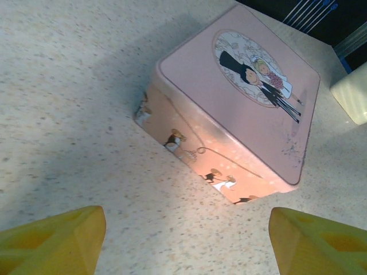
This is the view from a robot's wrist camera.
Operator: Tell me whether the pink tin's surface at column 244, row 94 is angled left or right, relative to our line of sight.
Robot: right
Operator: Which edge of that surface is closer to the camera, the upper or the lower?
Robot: the lower edge
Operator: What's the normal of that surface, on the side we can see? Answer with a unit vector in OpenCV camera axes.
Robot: [0.44, -0.44, -0.78]
